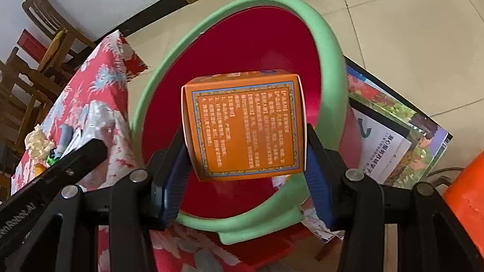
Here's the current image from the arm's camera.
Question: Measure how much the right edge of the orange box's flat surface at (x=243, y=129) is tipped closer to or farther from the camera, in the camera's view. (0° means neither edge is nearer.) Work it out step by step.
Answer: Normal (right, down, forward): [-0.02, 0.27, -0.96]
Result: 1° closer.

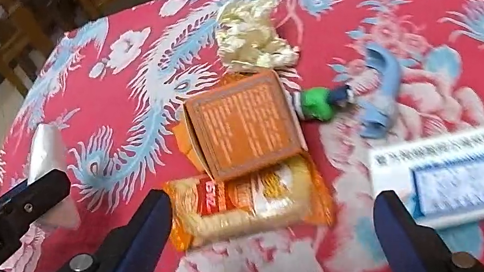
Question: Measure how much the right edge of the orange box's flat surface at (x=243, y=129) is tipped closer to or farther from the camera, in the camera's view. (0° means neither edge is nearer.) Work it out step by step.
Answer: Normal (right, down, forward): [0.02, 0.09, -1.00]
Result: 1° farther.

